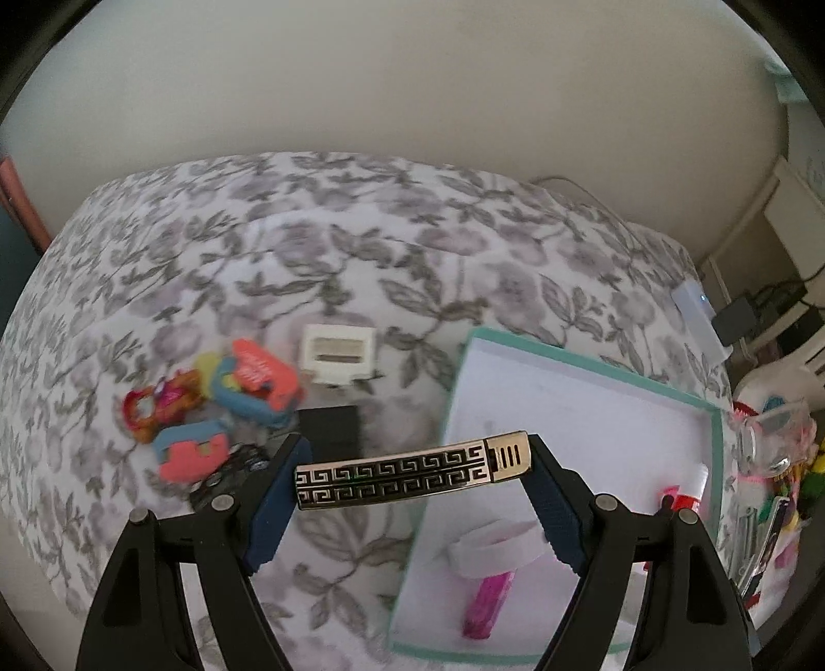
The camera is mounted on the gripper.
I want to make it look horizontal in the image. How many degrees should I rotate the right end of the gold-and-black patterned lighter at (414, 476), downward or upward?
turn it 9 degrees down
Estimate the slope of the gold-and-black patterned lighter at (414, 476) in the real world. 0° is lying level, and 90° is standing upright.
1 degree
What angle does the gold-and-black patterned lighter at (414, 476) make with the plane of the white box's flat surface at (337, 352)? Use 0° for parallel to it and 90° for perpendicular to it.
2 degrees
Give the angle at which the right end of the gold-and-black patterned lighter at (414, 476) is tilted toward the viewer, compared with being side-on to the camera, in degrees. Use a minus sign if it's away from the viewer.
-4
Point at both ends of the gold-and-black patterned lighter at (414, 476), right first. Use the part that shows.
(532, 452) and (294, 488)
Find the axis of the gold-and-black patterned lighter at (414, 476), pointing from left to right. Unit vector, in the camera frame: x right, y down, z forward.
(0.99, -0.11, 0.12)
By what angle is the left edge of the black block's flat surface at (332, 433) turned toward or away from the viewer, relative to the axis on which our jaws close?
6 degrees toward
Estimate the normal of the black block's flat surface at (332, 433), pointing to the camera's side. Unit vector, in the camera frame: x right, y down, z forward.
(0.12, -0.39, -0.91)
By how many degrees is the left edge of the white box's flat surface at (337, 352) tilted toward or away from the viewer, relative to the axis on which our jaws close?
2 degrees toward
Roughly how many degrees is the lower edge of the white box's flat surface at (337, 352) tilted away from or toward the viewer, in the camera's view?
12 degrees toward
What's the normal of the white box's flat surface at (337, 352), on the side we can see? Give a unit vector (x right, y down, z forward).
(0.05, -0.26, -0.97)
